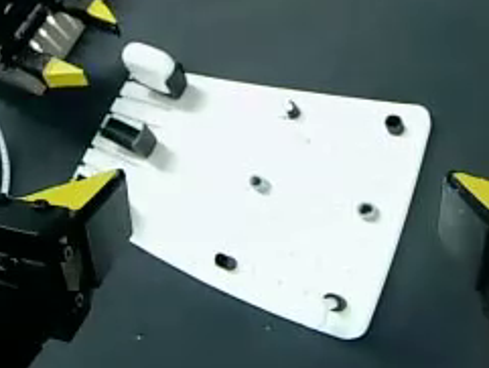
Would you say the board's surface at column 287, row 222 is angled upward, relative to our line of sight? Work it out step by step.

Normal (right, down, forward): x=-0.47, y=-0.35, z=-0.81
Result: yes

